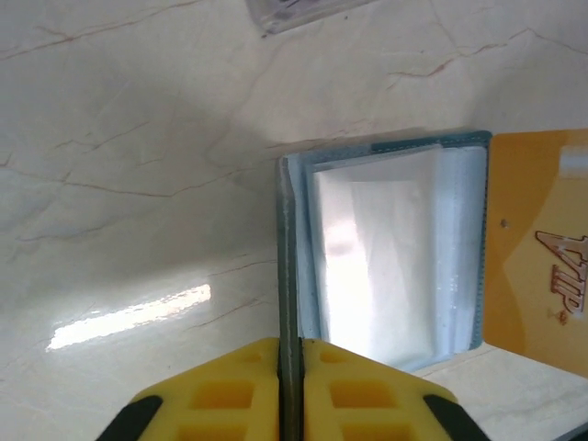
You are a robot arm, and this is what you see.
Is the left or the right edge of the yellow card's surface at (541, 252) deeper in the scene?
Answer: Left.
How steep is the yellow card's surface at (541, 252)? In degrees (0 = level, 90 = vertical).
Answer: 85 degrees.
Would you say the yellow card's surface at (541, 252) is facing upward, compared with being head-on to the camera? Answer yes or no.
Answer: No.
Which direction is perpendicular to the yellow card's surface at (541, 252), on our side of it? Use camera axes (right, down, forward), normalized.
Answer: (-0.91, 0.17, -0.39)
